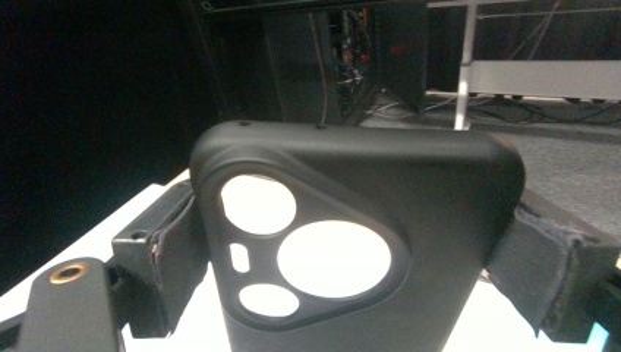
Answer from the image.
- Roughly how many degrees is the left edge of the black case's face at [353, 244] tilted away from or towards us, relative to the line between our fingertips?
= 2 degrees away
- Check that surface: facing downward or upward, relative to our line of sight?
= Down
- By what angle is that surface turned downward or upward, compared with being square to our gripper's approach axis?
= 7 degrees down
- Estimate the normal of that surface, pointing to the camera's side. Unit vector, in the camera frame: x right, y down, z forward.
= x=-0.03, y=0.42, z=-0.91
